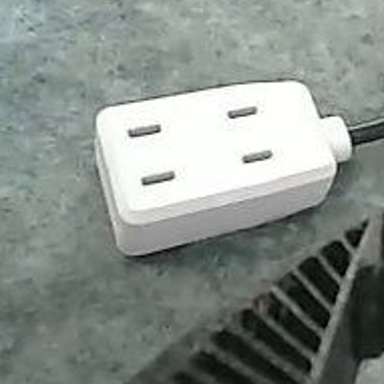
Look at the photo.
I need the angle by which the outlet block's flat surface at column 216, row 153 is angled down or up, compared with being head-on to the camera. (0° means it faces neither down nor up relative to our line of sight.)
26° up
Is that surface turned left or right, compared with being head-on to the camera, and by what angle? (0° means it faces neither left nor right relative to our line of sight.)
7° right
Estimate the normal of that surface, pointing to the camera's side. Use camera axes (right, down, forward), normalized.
[0.09, -0.40, -0.91]
